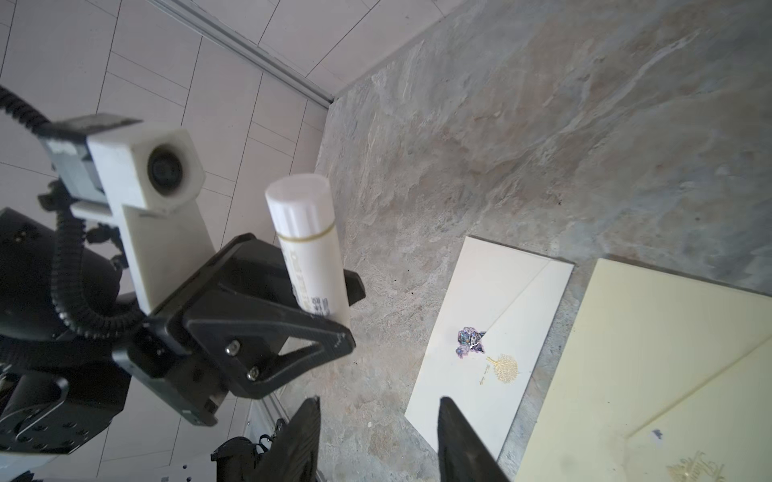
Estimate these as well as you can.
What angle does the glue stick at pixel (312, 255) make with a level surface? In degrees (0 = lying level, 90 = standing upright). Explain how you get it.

Ends: lower (332, 332); upper (291, 175)
Axis, upper to lower (right, down, forward): (0.06, 0.83, 0.55)
Up: (-0.74, -0.24, -0.62)
Result: 36 degrees

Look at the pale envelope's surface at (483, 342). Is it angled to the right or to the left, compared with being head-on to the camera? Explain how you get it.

Normal (right, down, forward): (-0.73, -0.22, -0.64)
Result: to the left

